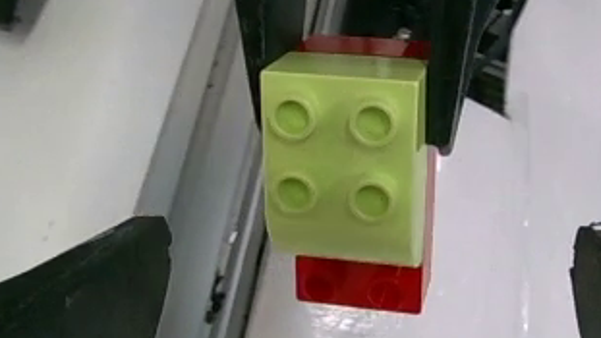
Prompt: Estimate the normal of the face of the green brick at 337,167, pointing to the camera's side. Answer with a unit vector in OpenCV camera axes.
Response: (-0.20, 0.34, -0.92)

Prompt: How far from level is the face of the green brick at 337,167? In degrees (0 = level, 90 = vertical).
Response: 49 degrees.

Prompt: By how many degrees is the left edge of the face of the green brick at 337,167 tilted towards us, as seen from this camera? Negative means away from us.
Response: -10

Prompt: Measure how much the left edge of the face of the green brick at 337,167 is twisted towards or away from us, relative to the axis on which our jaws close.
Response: 4 degrees away.

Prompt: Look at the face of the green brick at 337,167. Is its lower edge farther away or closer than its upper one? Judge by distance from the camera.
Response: Farther away.

